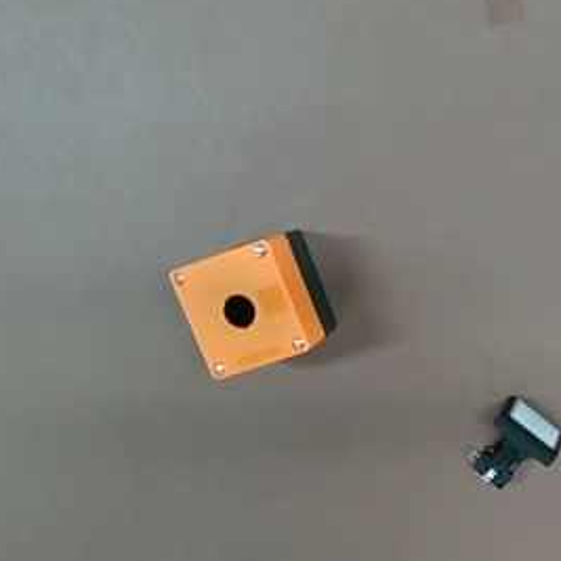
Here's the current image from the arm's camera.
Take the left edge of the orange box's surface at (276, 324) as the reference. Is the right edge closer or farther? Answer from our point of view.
closer
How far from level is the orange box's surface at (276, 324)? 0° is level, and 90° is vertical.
1°
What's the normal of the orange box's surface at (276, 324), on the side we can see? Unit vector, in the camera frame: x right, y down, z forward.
(-0.36, 0.16, -0.92)
